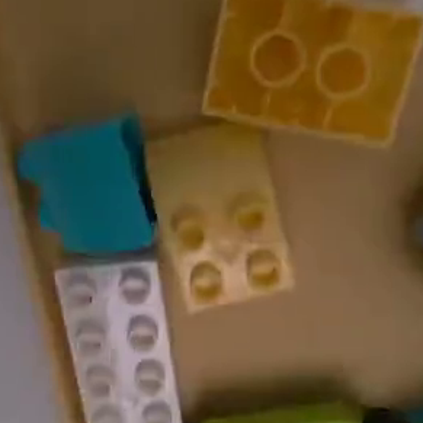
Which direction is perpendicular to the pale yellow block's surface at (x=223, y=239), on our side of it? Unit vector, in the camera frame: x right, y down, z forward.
(0.00, 0.18, -0.98)
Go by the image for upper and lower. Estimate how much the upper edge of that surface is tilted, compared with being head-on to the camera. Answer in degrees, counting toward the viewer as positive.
13
